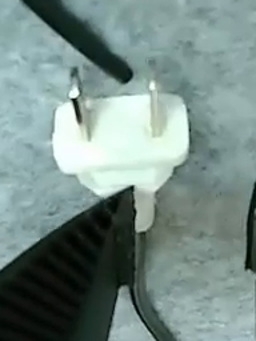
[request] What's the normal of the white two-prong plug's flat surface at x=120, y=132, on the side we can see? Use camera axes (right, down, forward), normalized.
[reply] (-0.05, -0.01, -1.00)
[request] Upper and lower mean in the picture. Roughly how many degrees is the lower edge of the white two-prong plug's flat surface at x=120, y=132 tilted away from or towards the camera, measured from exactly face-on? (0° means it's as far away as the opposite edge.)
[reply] 4 degrees towards
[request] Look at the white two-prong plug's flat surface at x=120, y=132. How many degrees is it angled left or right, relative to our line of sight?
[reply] 4 degrees left
